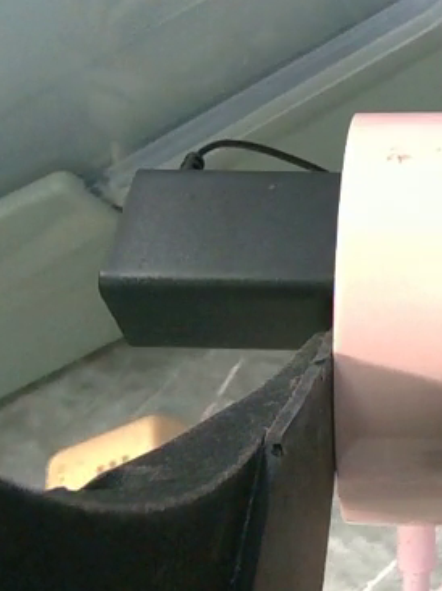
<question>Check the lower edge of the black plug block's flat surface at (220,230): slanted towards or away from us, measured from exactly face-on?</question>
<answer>towards us</answer>
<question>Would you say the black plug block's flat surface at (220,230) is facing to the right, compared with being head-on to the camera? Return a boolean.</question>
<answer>false</answer>
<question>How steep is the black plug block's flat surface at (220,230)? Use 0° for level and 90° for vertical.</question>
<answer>22°</answer>
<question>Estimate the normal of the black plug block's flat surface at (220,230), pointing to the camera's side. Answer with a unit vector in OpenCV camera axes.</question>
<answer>x=-0.22, y=-0.53, z=-0.82</answer>
